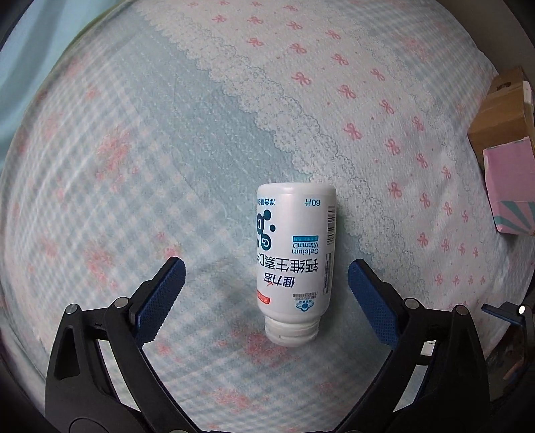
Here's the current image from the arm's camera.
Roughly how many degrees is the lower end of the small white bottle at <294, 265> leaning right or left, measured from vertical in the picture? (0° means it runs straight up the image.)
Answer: 6 degrees left.
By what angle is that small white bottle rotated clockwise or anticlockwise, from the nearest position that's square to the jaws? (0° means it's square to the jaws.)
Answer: 3 degrees clockwise.
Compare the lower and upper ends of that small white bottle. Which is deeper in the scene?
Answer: The lower end.
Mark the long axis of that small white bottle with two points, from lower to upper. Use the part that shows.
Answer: <283, 346> and <300, 182>
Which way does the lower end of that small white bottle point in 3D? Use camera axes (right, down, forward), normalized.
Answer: x=-0.06, y=0.99, z=0.11
